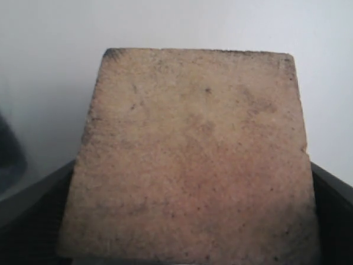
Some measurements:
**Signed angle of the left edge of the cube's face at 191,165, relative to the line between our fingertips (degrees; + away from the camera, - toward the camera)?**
1

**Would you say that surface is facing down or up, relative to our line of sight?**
up

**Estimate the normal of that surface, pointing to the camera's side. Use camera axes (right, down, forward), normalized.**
x=-0.03, y=-0.39, z=-0.92

